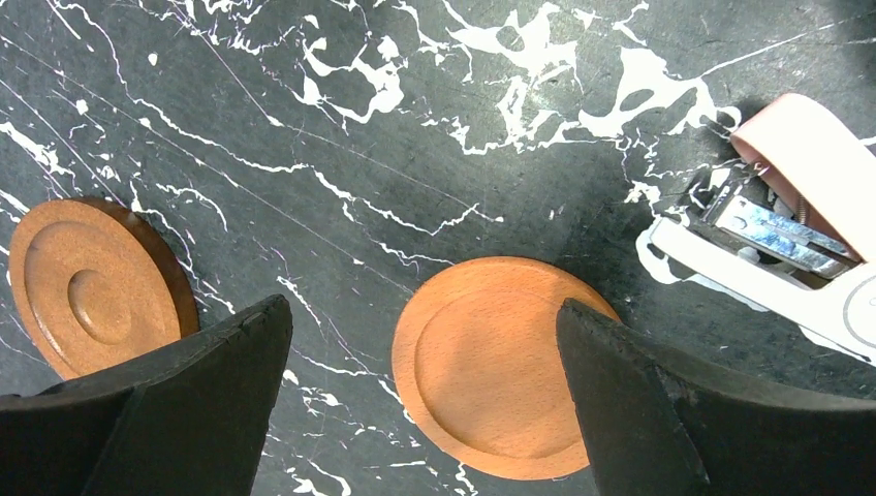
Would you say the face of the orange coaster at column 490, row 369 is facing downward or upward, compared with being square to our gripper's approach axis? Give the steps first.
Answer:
Normal (right, down, forward): (-0.26, 0.26, -0.93)
Fingers: (-0.01, -0.76, 0.65)
Result: Upward.
